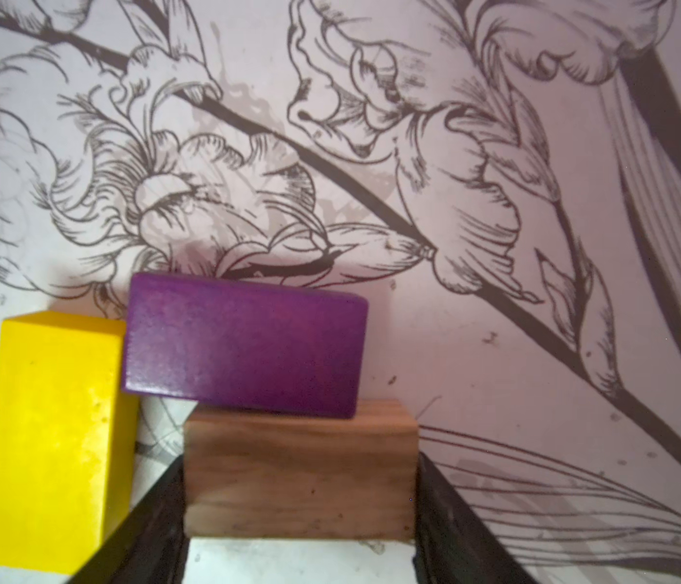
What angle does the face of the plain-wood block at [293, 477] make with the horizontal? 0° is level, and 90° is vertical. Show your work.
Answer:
Normal (right, down, forward): x=0.12, y=0.07, z=-0.99
Up: x=0.12, y=0.08, z=-0.99
Result: 1 degree
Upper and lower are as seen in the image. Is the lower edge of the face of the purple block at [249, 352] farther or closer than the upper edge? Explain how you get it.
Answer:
Normal (right, down, forward): x=0.11, y=0.11, z=-0.99
Result: farther
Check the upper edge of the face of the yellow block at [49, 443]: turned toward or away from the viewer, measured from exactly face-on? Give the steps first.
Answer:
Normal (right, down, forward): x=0.15, y=0.10, z=-0.98
Result: toward the viewer
